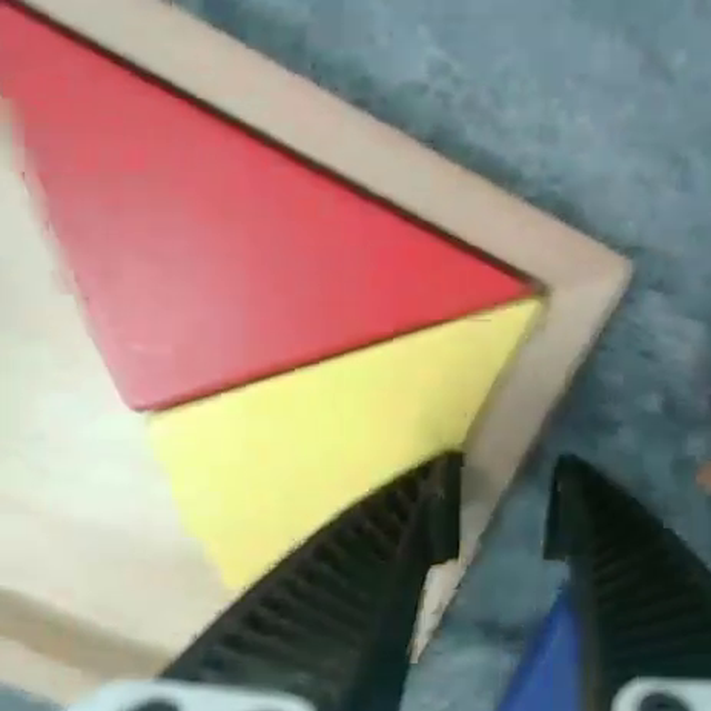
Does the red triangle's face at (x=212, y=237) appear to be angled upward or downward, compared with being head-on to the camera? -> downward
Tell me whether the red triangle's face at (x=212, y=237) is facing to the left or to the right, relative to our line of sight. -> to the left
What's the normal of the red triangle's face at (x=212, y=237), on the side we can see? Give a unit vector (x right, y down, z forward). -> [-0.19, 0.28, -0.94]
